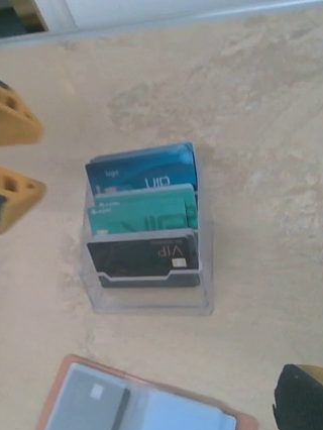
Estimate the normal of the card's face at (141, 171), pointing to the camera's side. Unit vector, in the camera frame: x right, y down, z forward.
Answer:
x=-0.19, y=0.34, z=-0.92
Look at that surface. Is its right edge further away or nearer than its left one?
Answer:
Nearer
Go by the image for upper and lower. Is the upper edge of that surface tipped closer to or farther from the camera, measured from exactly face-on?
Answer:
Closer to the camera
